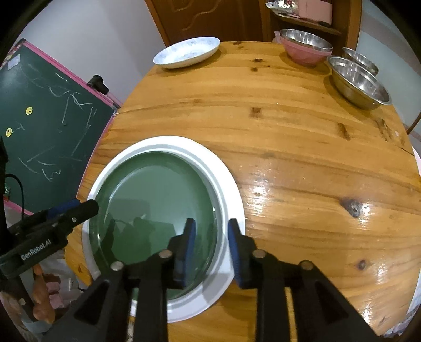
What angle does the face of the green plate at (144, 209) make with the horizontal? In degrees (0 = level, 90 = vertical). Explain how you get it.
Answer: Normal (right, down, forward): (-0.22, -0.41, -0.88)
Up: (-0.21, -0.43, -0.88)
Result: 1°
